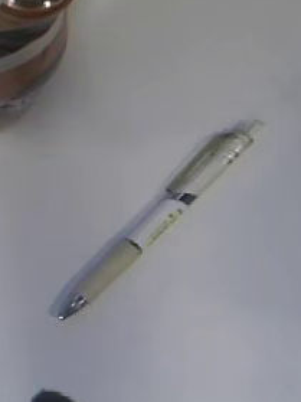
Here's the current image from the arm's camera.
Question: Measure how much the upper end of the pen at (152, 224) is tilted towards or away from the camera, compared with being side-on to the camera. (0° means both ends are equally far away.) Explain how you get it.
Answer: Ends: upper (255, 117); lower (60, 319)
Axis, lower to upper (right, down, forward): x=0.62, y=-0.70, z=0.35
Result: 20 degrees away from the camera

